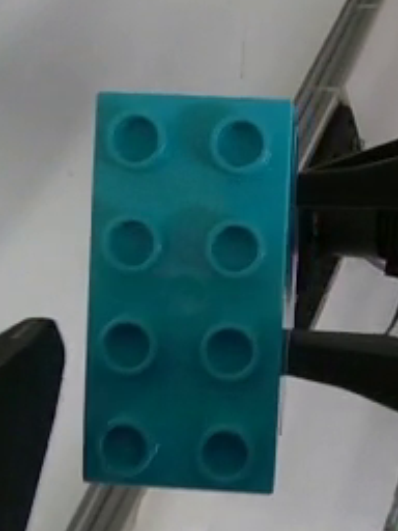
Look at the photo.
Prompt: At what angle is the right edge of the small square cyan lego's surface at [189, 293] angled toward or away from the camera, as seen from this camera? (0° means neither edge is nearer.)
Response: toward by 6 deg

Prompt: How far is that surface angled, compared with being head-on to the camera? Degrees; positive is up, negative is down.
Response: -8

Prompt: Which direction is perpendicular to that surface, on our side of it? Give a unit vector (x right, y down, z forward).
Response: (-0.09, 0.10, -0.99)

